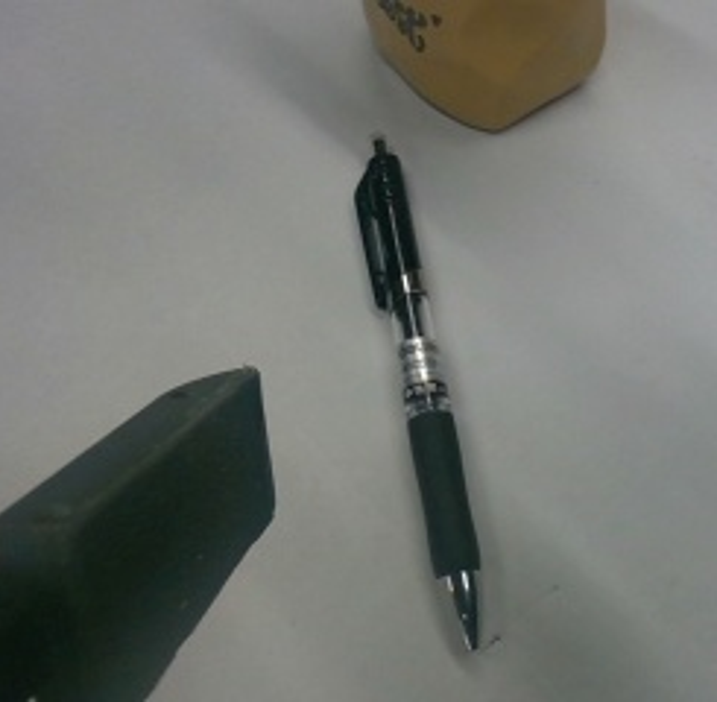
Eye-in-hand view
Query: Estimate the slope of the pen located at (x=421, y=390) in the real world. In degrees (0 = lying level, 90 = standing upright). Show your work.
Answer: Ends: upper (x=368, y=140); lower (x=476, y=647)
Axis, lower to upper (right, down, forward): [-0.14, -0.86, 0.49]
Up: [-0.18, -0.44, -0.88]
Result: 1°.
